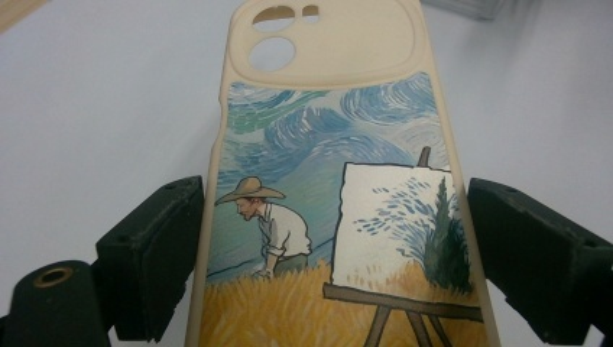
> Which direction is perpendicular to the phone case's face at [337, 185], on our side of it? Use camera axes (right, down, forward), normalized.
x=-0.02, y=-0.43, z=-0.90
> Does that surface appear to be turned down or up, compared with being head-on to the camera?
Up
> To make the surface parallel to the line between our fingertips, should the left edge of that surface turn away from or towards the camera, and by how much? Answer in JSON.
{"turn": "towards", "degrees": 1}
